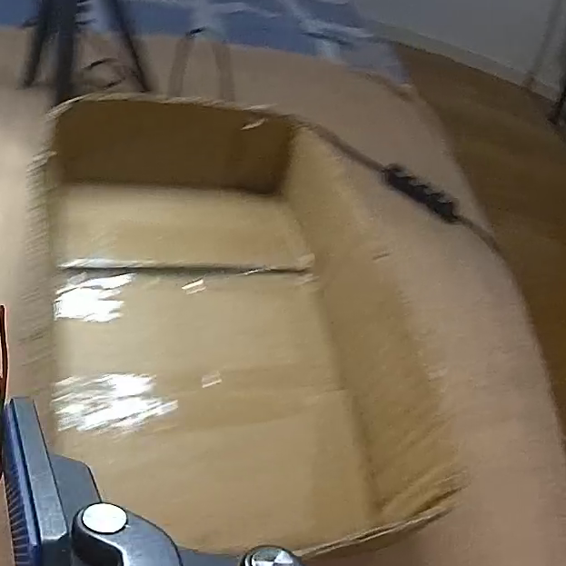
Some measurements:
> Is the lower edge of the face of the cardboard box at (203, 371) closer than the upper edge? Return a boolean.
True
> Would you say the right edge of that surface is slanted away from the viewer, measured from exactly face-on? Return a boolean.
True
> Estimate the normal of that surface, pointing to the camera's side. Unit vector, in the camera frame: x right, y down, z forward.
[0.32, -0.66, -0.68]
